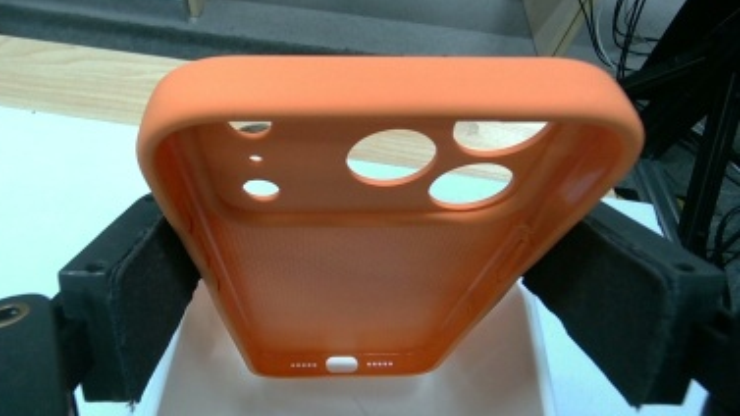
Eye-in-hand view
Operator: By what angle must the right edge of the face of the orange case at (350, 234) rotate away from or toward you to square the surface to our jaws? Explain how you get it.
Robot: Normal (right, down, forward): x=0.07, y=0.80, z=-0.59
Line between the fingertips: x=0.99, y=0.00, z=0.12
Result: 0 deg
